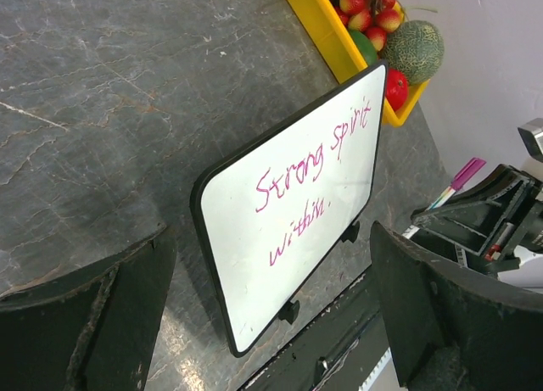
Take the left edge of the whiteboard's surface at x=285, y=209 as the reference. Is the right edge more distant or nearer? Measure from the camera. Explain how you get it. Normal (right, down, forward): [0.79, 0.32, -0.52]
Result: More distant.
